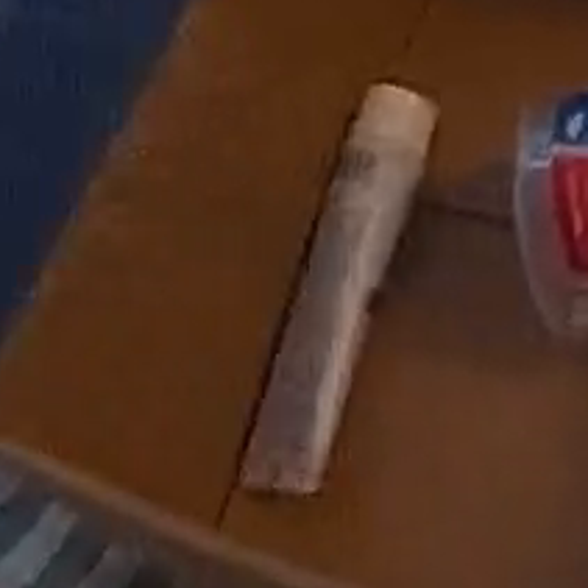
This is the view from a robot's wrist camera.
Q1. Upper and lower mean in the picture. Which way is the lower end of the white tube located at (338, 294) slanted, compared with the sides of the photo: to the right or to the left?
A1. to the left

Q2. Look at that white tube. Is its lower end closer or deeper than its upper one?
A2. closer

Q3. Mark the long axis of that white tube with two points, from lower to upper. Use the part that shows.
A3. (271, 499) and (409, 88)

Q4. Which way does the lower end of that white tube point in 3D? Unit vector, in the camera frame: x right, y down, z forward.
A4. [-0.34, 0.92, -0.21]

